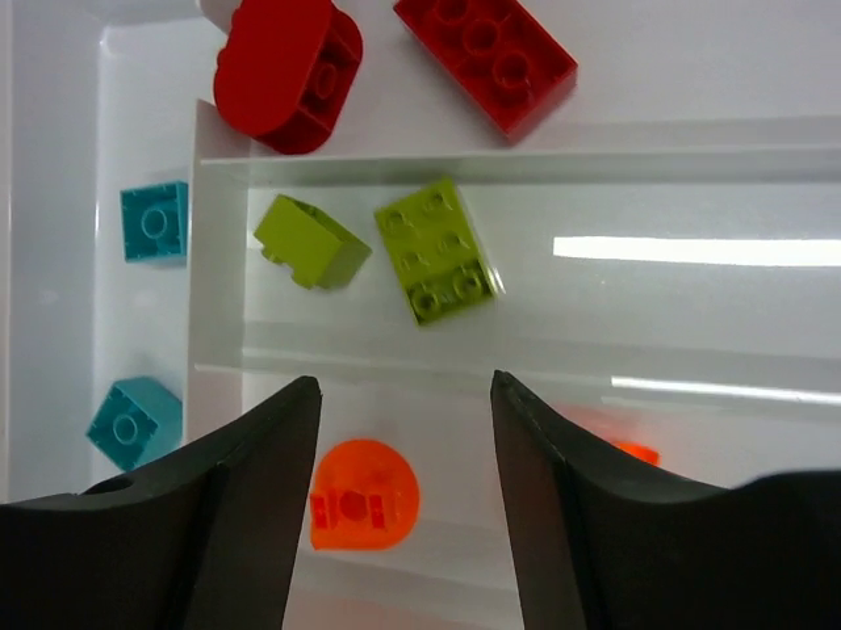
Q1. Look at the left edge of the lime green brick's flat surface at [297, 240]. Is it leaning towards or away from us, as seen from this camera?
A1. away

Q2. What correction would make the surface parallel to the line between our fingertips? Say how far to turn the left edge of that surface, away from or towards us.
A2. turn it towards us by 15°

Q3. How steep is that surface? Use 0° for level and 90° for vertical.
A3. 1°

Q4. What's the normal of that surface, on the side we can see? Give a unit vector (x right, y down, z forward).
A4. [-0.27, 0.05, -0.96]

